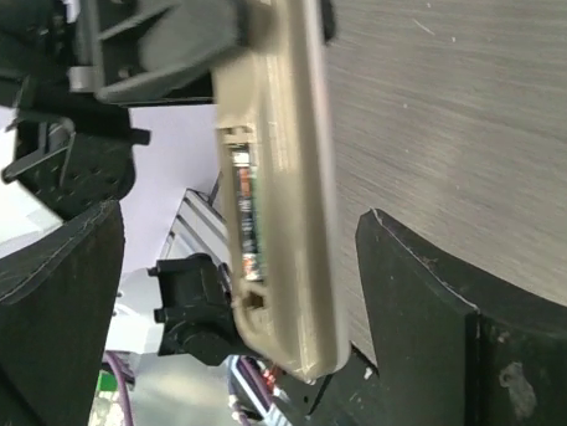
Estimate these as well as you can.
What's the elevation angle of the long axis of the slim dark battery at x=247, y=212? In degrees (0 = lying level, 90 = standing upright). 20°.
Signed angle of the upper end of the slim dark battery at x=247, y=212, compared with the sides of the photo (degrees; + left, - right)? 4
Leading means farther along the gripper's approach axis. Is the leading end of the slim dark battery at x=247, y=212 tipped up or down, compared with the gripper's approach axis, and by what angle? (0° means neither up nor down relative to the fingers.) 43° up.
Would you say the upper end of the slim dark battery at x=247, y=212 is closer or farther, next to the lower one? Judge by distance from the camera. Closer.
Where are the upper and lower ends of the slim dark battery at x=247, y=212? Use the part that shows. x=242, y=144 and x=252, y=282
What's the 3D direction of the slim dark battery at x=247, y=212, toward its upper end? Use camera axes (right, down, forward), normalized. [-0.07, -0.98, -0.16]
